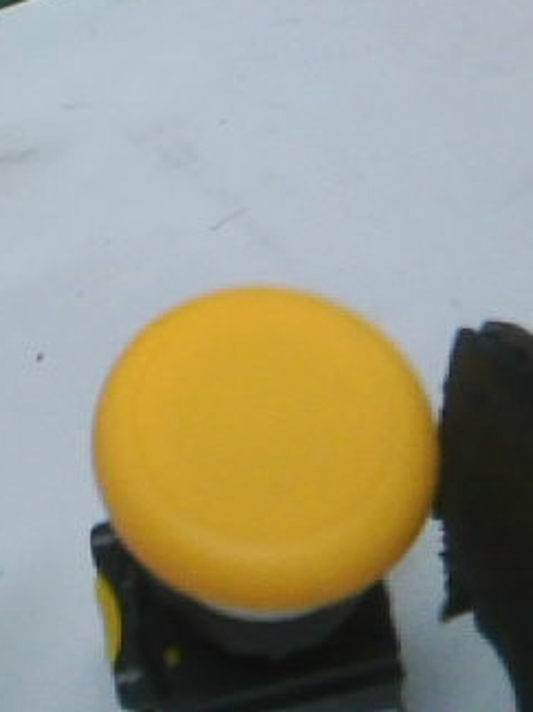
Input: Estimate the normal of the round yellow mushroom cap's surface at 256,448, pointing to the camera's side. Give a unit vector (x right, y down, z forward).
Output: [0.03, -0.54, -0.84]
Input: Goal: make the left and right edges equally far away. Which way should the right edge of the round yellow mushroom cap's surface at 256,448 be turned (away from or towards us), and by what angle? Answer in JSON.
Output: {"turn": "towards", "degrees": 2}
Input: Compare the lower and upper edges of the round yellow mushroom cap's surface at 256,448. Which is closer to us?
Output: Lower.
